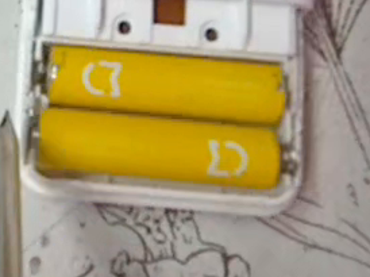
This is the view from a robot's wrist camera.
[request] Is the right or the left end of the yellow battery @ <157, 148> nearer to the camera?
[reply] left
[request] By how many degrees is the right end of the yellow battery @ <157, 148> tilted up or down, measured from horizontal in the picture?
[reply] down by 6 degrees
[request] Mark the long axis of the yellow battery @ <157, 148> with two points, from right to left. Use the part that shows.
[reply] <281, 161> and <37, 136>
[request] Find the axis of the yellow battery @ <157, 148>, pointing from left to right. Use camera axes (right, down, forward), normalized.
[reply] [0.98, 0.07, 0.18]
